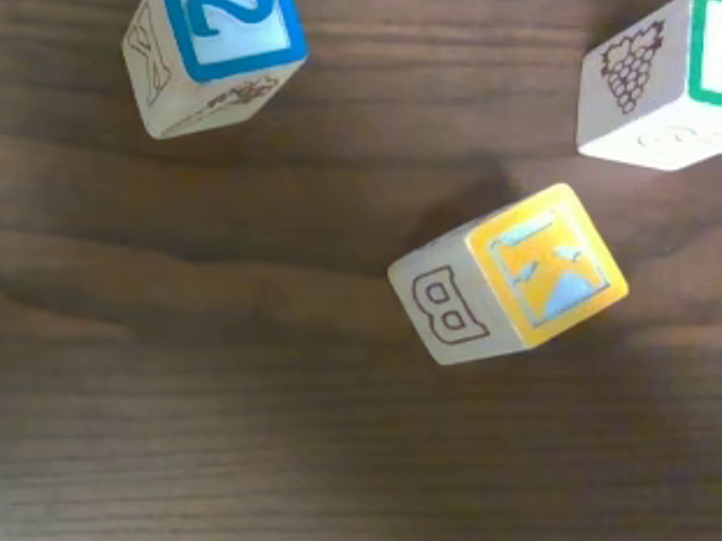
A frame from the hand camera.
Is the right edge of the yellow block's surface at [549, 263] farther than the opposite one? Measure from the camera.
Yes
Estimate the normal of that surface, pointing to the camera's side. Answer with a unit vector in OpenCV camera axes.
(0.50, -0.25, -0.83)
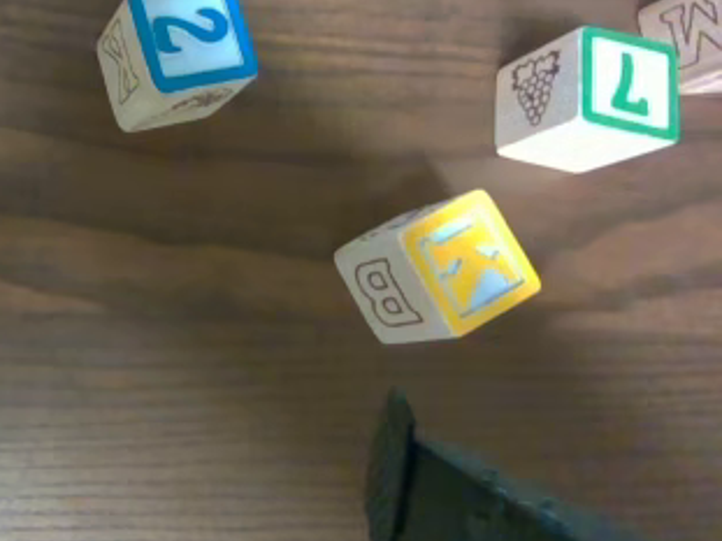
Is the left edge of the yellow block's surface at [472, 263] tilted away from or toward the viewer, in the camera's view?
Toward
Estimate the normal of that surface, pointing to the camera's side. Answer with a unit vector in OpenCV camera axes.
(0.54, -0.17, -0.83)
